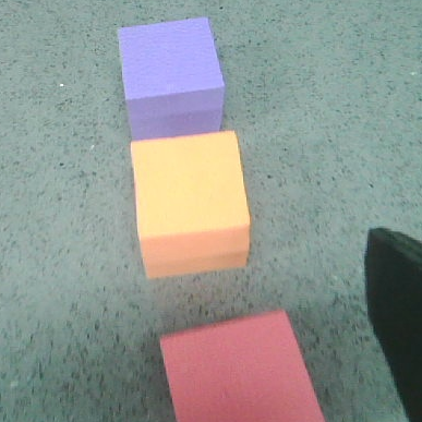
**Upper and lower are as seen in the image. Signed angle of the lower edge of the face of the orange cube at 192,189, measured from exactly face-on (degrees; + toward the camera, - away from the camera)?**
28

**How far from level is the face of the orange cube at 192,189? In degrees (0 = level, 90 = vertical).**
1°

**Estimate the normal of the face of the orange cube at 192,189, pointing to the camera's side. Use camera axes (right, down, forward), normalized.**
x=0.01, y=-0.43, z=-0.90

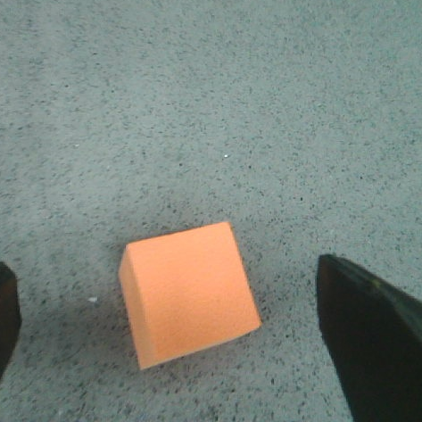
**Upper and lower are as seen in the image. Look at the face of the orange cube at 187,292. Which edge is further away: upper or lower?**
the upper edge

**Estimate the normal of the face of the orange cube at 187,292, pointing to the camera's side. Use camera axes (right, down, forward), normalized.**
x=0.26, y=-0.39, z=-0.88

